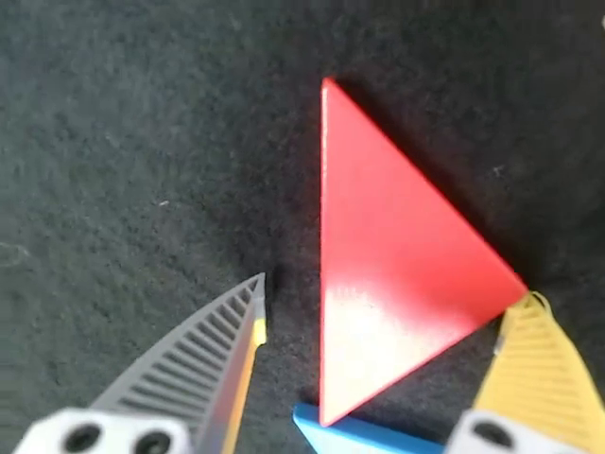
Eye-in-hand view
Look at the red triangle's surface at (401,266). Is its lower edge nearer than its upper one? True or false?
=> false
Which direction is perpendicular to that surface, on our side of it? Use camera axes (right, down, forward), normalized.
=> x=-0.13, y=0.38, z=-0.91
